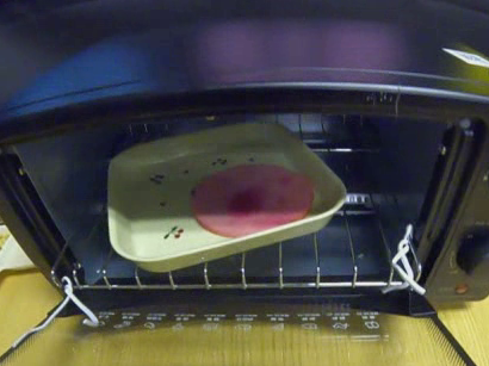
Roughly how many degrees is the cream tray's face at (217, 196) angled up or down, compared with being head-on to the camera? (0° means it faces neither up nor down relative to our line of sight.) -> up by 49°
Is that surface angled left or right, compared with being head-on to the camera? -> left
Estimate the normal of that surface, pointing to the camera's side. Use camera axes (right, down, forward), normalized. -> x=-0.11, y=-0.77, z=-0.63
